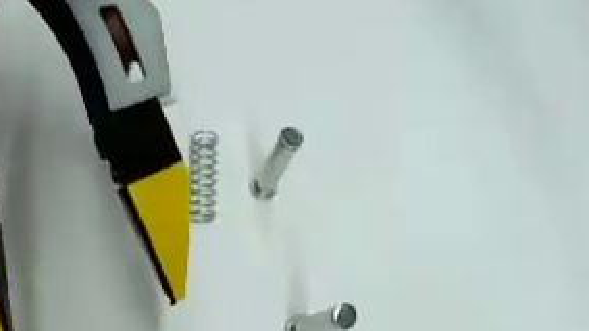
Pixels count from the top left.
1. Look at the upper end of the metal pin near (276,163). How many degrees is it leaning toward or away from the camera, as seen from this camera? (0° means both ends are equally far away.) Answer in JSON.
{"direction": "toward", "degrees": 58}
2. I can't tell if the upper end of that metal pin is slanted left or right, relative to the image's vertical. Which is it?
Right.
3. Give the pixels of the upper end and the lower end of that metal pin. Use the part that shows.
(295,128) and (257,197)
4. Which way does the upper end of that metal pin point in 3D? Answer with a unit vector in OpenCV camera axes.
x=0.30, y=-0.46, z=-0.84
